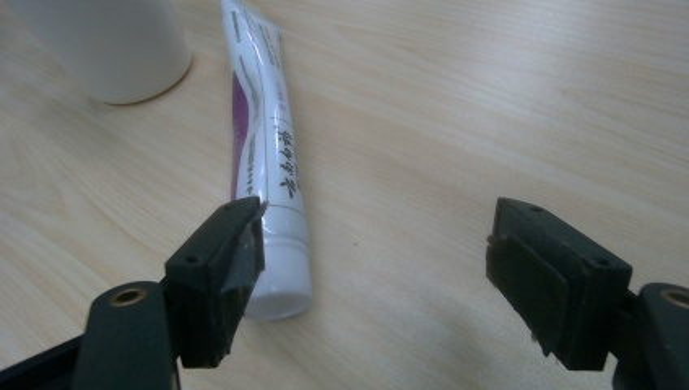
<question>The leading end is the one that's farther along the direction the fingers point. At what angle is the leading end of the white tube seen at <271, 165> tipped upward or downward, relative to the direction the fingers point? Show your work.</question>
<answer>Ends: upper <245, 0>; lower <295, 316>
Axis, lower to upper (right, down, forward): [-0.23, -0.80, 0.55]
Fingers: [-0.01, -0.31, 0.95]
Result: 38 deg up</answer>
